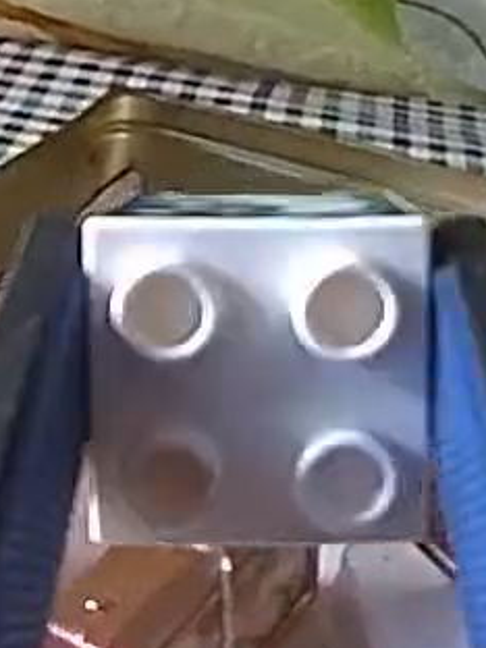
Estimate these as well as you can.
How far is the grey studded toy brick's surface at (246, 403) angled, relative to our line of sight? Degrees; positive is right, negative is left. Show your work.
Normal (right, down, forward): x=-0.06, y=0.23, z=-0.97
Result: -4

